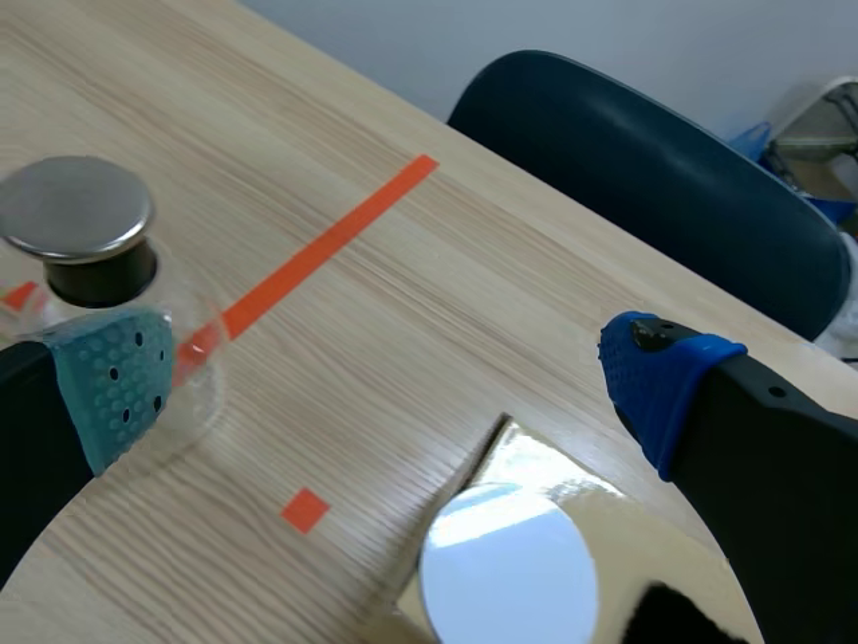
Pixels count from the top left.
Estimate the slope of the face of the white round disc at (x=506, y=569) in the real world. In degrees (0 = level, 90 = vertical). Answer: 2°.
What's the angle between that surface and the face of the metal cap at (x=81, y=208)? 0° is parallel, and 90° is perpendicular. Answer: 3°.
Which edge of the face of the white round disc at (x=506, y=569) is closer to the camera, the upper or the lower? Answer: The lower edge.
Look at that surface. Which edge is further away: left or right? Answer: The right edge.
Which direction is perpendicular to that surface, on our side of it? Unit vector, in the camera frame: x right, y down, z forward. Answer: x=0.20, y=-0.56, z=-0.80
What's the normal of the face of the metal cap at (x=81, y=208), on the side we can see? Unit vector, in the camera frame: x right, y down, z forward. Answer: x=0.24, y=-0.54, z=-0.80
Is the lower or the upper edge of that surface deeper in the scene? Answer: The upper edge.
